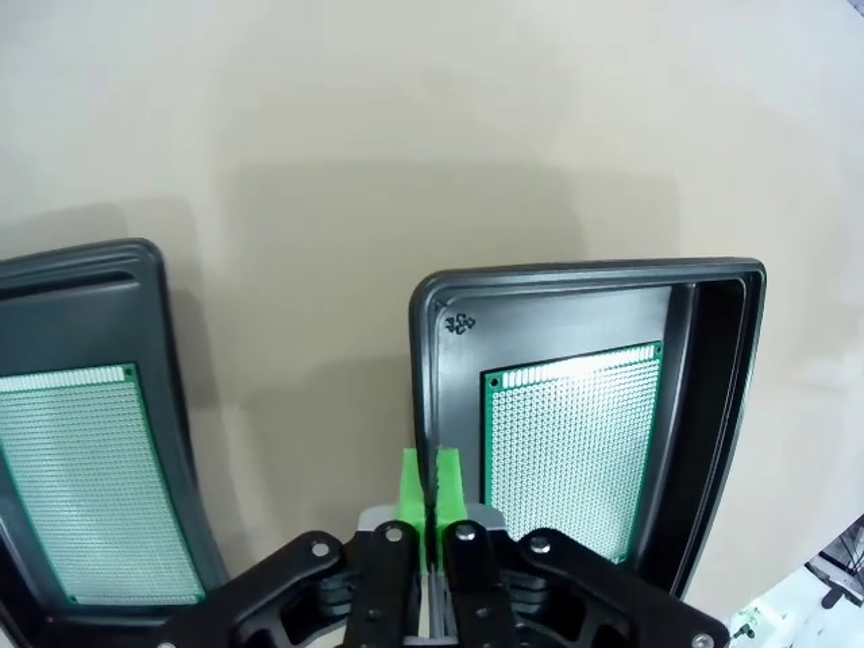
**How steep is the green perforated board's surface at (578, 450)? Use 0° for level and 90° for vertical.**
4°

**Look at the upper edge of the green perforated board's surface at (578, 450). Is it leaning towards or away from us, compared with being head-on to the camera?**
Towards

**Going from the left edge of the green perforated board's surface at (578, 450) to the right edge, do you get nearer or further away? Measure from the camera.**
Further away

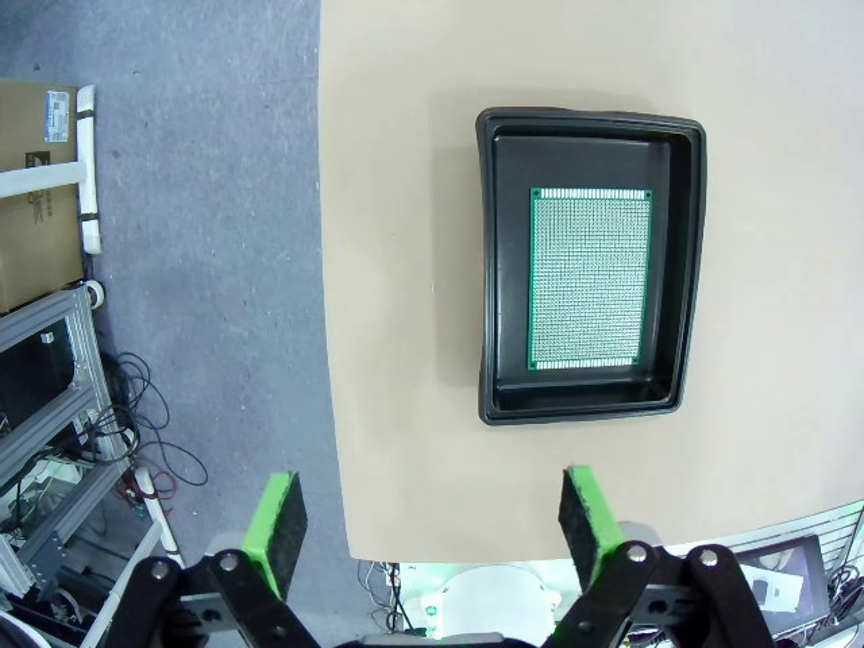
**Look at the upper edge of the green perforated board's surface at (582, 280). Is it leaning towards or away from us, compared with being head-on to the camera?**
Towards

